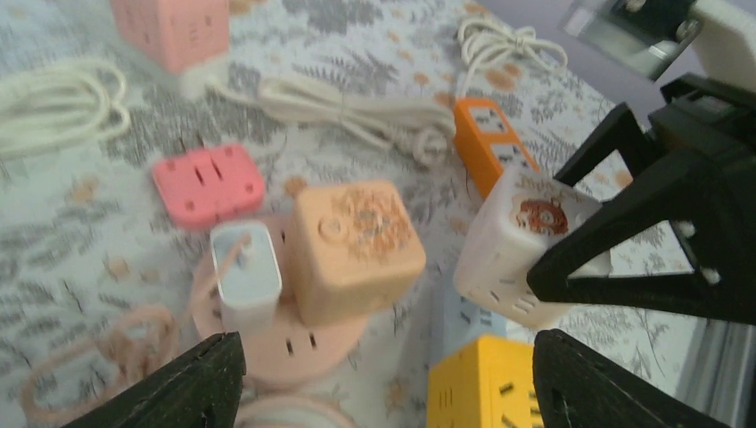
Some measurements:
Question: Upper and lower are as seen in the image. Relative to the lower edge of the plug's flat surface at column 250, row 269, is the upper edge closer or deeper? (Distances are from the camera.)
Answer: Deeper

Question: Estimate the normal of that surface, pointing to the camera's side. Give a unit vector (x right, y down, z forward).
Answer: (0.29, -0.55, -0.78)

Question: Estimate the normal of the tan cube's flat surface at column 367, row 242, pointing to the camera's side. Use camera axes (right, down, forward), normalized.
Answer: (0.30, -0.55, -0.78)

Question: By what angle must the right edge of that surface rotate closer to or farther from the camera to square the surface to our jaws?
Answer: Turn it 19 deg closer to the camera

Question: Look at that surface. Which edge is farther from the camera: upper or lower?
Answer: The upper edge

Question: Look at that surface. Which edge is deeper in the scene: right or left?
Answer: The right edge

